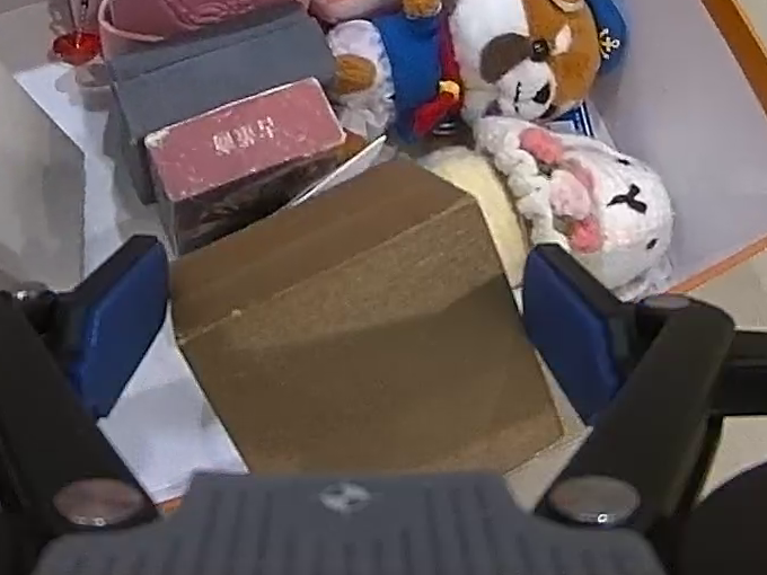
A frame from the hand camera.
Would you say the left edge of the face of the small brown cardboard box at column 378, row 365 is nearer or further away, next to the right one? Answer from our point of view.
Nearer
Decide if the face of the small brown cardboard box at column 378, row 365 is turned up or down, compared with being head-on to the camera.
Down
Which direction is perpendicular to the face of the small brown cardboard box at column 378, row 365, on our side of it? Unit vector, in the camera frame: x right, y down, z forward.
[0.21, 0.36, -0.91]
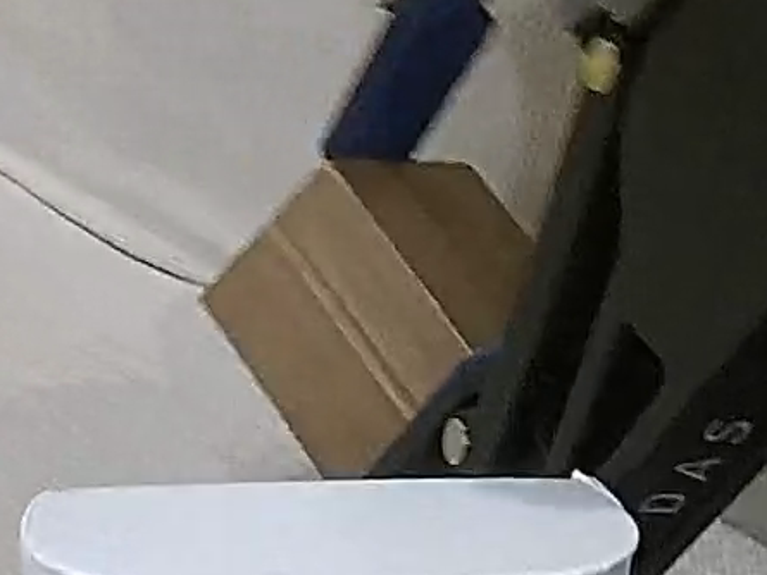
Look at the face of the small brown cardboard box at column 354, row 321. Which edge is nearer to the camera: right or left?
The right edge
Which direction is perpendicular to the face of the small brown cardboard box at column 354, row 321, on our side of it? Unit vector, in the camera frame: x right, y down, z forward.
[-0.67, 0.09, -0.73]
